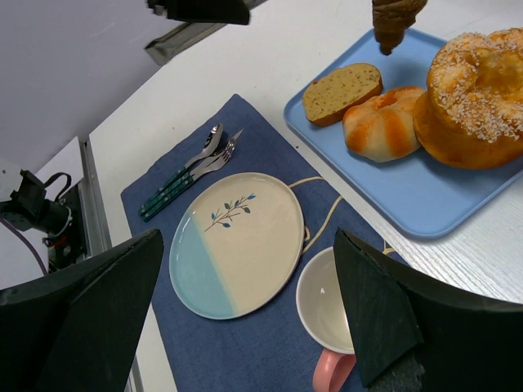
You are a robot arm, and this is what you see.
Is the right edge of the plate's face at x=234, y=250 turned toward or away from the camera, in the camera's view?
toward
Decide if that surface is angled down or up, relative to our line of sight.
up
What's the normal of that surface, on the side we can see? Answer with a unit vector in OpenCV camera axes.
[-0.46, -0.46, -0.76]
